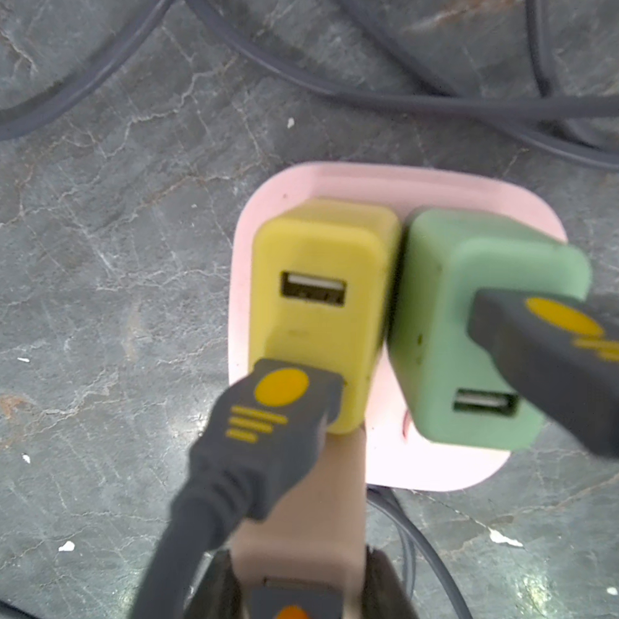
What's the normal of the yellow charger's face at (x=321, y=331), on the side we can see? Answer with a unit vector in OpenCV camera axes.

[-0.10, 0.27, -0.96]

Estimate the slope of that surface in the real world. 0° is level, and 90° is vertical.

3 deg

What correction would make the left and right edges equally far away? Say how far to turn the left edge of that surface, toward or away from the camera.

turn it 4 deg toward the camera

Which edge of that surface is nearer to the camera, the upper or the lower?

upper

